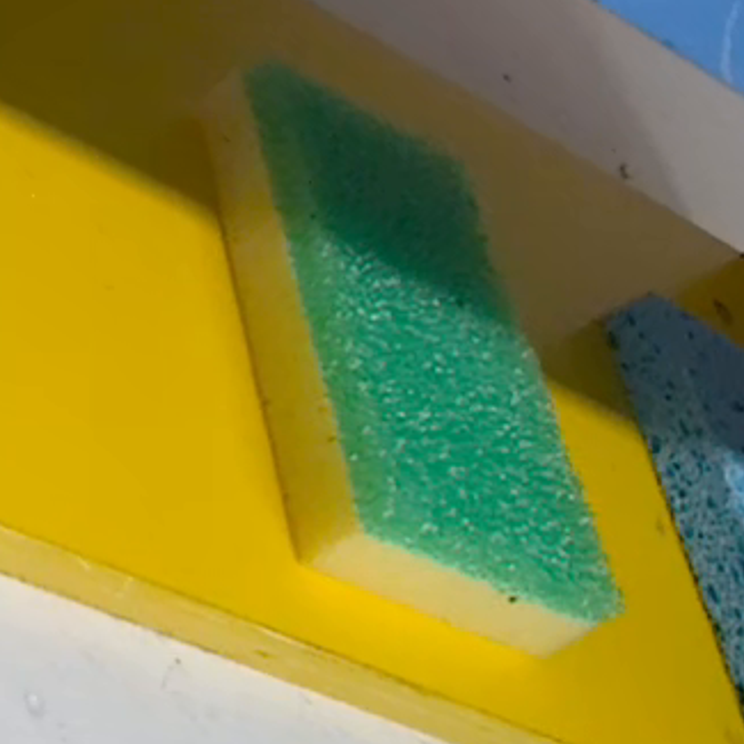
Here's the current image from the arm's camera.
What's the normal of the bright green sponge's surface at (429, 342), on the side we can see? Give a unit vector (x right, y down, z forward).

[0.74, -0.49, -0.47]

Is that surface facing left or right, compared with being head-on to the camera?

right

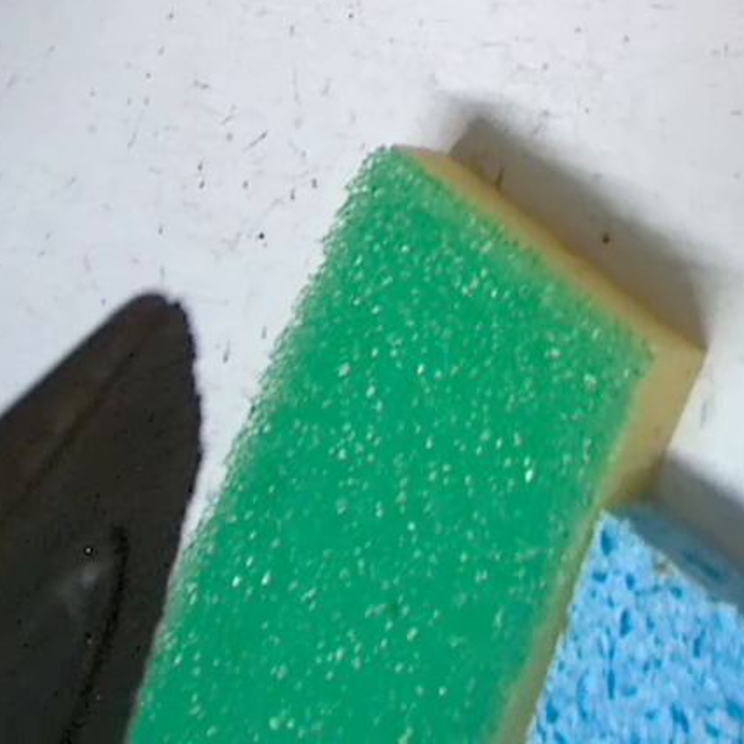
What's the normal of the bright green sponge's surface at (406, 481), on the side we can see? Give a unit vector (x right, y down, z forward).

[-0.68, 0.02, -0.74]

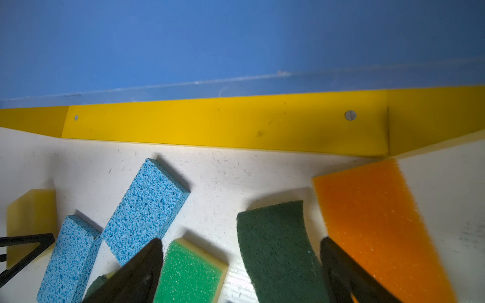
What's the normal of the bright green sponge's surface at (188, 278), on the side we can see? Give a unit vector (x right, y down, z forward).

[-0.29, -0.16, -0.94]

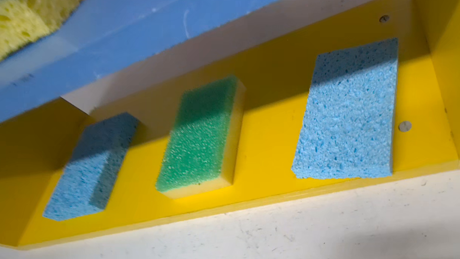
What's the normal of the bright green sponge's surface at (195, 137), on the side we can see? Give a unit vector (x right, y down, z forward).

[-0.58, -0.58, -0.57]

